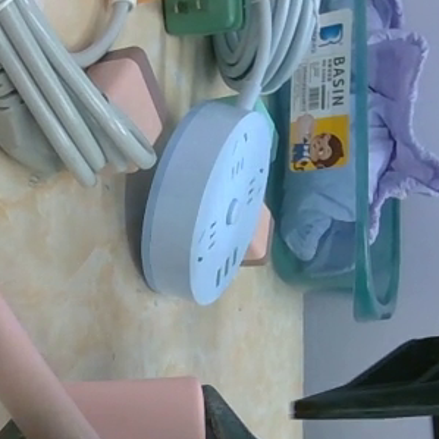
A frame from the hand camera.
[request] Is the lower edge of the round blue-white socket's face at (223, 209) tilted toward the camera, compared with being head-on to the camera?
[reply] No
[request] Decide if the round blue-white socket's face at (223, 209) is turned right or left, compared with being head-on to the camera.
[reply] Right
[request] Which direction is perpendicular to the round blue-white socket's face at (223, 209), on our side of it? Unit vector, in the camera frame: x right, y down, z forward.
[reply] [0.92, 0.25, -0.31]
